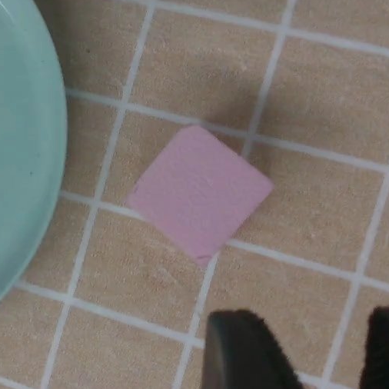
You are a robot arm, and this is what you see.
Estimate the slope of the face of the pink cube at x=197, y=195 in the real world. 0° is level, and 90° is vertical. 1 degree
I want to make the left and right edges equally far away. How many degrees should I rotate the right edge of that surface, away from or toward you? Turn it away from me by 2 degrees
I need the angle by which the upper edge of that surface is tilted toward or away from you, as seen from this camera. Away by 1 degree
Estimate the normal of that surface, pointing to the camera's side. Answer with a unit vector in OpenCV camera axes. x=-0.04, y=-0.02, z=-1.00
